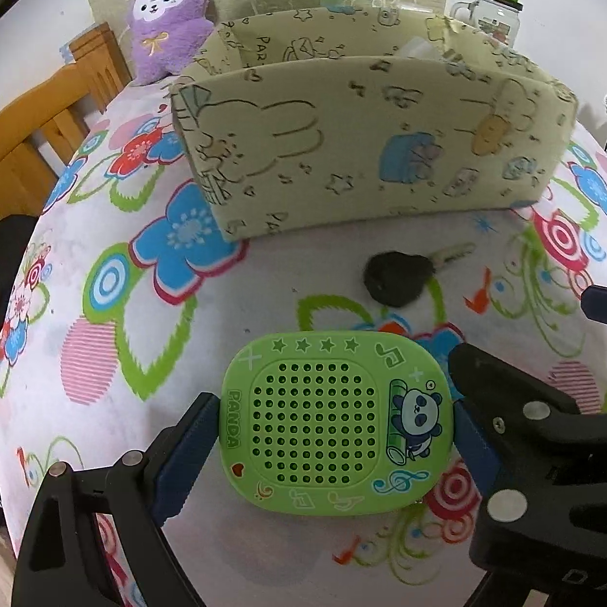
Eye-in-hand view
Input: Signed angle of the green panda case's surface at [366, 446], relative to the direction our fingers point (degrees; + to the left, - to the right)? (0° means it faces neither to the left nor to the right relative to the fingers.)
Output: 2
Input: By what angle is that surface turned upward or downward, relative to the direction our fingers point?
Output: Up by 36°.
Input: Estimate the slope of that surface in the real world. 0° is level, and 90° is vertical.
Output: 1°.
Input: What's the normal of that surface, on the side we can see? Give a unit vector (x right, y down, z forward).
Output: (-0.11, -0.39, -0.91)
